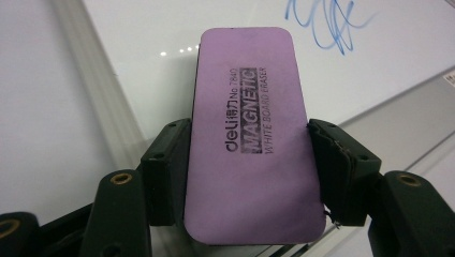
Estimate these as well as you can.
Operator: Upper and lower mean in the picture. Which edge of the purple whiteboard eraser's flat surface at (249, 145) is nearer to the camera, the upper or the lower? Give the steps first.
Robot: Normal (right, down, forward): [0.00, -0.45, -0.90]
Result: the lower edge
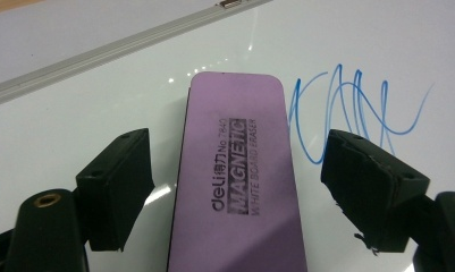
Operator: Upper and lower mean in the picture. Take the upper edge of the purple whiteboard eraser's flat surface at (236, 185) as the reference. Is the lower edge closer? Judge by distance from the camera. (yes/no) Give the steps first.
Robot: Normal (right, down, forward): [0.07, -0.55, -0.83]
Result: yes
